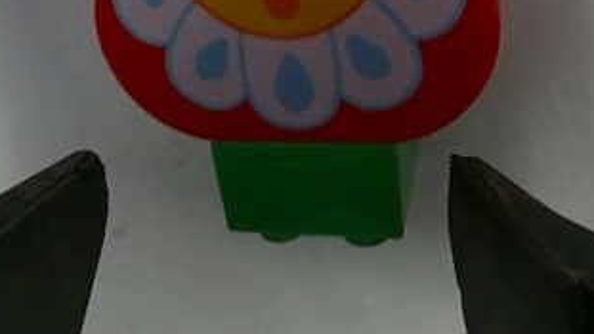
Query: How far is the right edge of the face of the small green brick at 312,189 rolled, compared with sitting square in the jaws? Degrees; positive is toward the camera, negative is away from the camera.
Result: 12
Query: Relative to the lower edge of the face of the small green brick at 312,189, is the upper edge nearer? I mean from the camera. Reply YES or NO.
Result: YES
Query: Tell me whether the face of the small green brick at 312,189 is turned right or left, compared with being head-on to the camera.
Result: left
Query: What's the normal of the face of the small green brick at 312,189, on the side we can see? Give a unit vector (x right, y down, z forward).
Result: x=-0.21, y=0.54, z=-0.81
